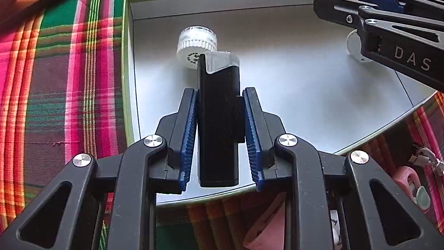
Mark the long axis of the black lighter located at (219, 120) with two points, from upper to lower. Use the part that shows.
(218, 52) and (219, 187)
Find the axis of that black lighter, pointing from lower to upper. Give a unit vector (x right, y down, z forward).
[-0.01, -0.98, 0.20]
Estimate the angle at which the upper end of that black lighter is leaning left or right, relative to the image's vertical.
1 degree left
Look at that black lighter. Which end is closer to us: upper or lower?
lower
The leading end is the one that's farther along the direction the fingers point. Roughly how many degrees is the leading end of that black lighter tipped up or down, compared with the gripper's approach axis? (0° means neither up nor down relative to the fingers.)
41 degrees up
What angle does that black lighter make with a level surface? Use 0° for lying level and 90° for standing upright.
6 degrees
